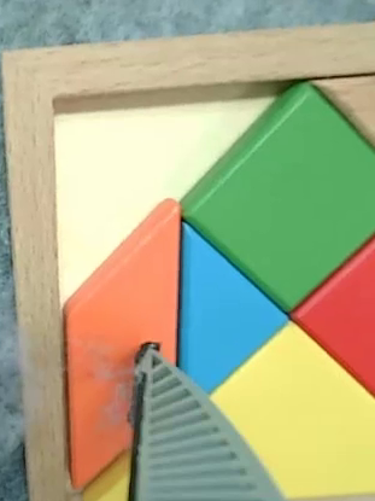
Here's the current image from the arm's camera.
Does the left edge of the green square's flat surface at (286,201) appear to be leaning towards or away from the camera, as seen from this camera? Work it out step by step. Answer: Normal (right, down, forward): (0.32, 0.21, -0.92)
Result: Towards
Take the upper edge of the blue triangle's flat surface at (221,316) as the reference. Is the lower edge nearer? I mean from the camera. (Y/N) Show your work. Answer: Normal (right, down, forward): (0.30, 0.22, -0.93)
Result: N
